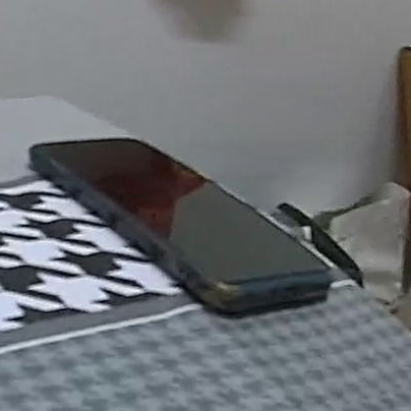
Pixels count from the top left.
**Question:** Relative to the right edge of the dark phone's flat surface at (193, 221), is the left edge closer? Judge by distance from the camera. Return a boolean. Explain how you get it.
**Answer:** Normal (right, down, forward): [0.19, -0.90, -0.38]
Result: true

